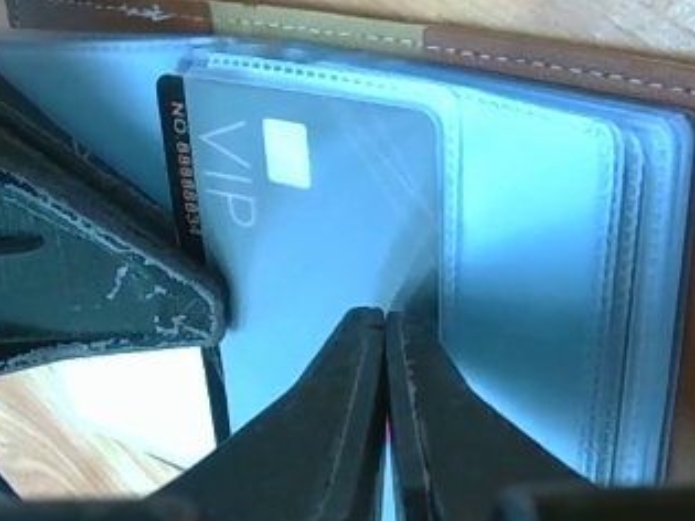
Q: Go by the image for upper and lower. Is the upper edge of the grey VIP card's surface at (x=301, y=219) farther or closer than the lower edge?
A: closer
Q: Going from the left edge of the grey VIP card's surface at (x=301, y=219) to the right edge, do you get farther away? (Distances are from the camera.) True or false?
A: false
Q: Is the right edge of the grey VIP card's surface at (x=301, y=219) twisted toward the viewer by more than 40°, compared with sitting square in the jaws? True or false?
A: false
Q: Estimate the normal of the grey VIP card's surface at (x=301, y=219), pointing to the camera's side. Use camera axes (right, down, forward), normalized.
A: (-0.57, 0.39, -0.73)
